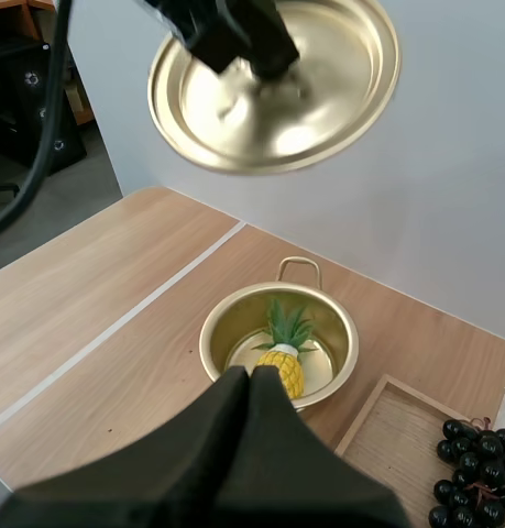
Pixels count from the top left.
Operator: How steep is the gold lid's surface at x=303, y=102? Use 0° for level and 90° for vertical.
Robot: 27 degrees.
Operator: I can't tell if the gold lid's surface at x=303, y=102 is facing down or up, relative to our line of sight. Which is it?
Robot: Up.
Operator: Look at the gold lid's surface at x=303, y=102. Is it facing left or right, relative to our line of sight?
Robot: Left.
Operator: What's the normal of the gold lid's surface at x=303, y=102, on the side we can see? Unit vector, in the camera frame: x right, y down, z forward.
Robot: [-0.24, -0.37, -0.90]
